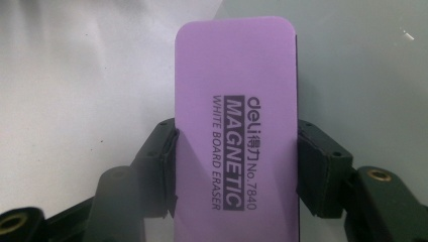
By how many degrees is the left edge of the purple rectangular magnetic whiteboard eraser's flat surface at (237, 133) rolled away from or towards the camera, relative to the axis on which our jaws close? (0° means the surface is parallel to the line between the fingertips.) away by 6 degrees
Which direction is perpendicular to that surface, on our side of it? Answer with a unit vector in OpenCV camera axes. [-0.09, -0.03, -1.00]
